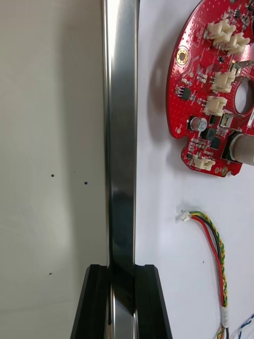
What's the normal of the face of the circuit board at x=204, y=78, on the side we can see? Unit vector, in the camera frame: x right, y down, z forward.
x=0.34, y=0.27, z=-0.90

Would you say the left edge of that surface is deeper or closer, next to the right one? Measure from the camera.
Closer

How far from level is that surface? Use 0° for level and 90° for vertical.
3°

